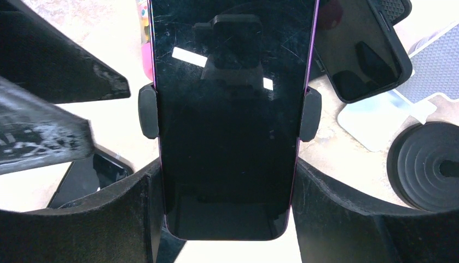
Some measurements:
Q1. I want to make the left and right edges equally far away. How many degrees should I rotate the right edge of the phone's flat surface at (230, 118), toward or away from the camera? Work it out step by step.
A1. Normal (right, down, forward): [0.01, 0.34, -0.94]
Result: Turn it toward the camera by 1 degree.

